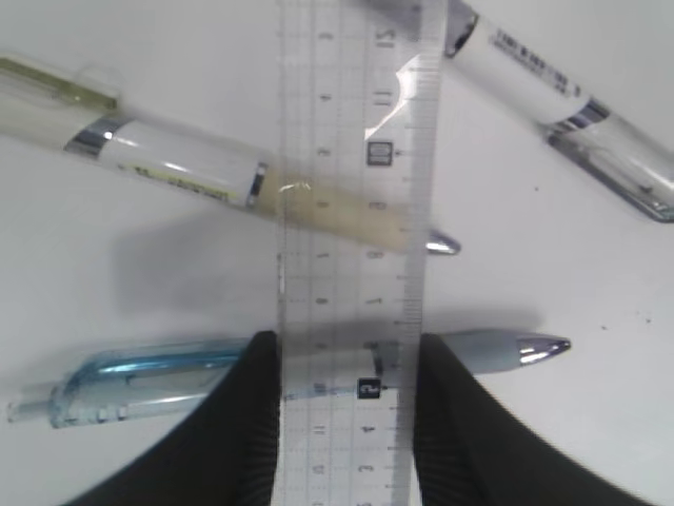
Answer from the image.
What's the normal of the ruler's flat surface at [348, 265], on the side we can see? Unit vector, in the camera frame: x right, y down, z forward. x=-0.04, y=0.27, z=-0.96
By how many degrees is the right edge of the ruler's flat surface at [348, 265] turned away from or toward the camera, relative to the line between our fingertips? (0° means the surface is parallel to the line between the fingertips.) Toward the camera by 2 deg
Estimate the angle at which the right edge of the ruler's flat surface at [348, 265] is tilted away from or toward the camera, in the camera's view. Toward the camera by 1 deg
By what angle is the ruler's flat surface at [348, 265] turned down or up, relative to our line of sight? Down by 17 deg
